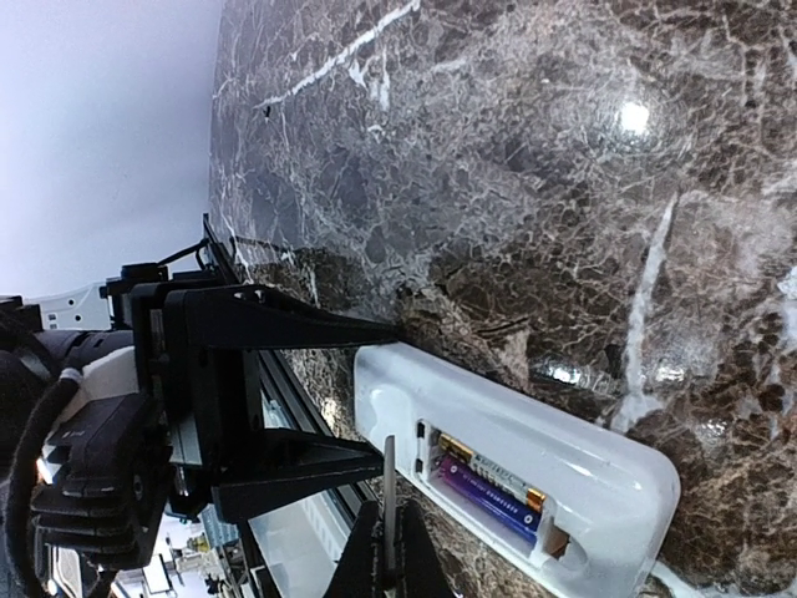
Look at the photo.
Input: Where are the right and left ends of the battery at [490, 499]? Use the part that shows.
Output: [542, 533] and [439, 463]
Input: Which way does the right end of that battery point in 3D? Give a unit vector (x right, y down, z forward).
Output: [0.54, 0.15, -0.83]
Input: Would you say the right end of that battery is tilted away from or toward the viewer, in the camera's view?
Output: Toward
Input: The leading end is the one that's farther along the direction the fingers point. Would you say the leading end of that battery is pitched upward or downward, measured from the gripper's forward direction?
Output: Down
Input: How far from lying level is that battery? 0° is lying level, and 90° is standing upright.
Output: 1 degree
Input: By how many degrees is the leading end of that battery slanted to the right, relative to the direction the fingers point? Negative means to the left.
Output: -32
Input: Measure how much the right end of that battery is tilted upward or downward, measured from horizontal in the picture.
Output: 34 degrees down
